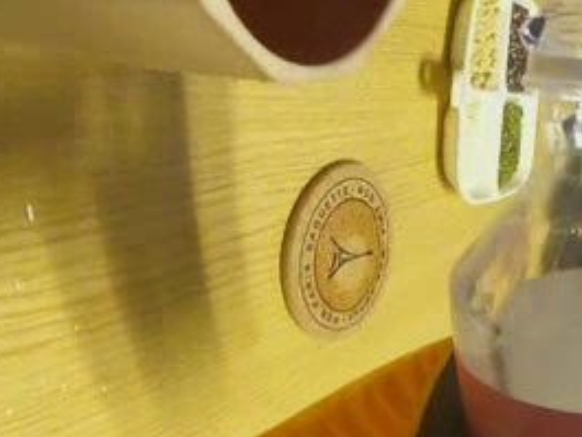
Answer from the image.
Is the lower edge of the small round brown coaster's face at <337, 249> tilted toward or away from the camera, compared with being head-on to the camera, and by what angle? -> away from the camera by 8 degrees
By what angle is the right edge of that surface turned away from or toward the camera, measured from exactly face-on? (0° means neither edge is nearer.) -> away from the camera by 55 degrees
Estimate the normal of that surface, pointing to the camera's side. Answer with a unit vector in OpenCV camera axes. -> x=0.77, y=0.07, z=-0.63
